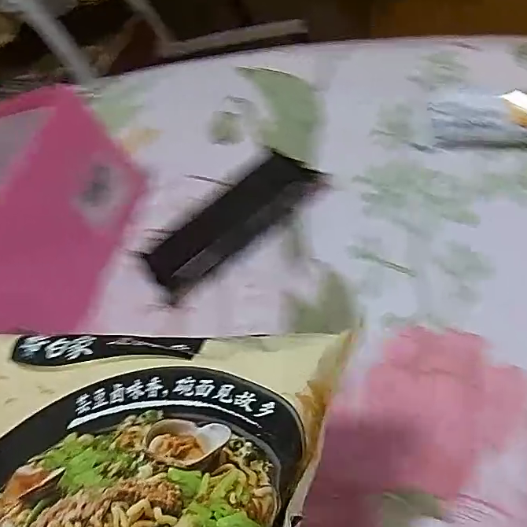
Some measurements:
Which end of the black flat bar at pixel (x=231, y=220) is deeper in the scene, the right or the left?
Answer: right
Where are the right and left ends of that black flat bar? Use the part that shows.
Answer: (x=307, y=158) and (x=156, y=285)
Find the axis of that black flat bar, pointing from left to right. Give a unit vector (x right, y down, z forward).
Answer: (0.75, -0.65, 0.14)
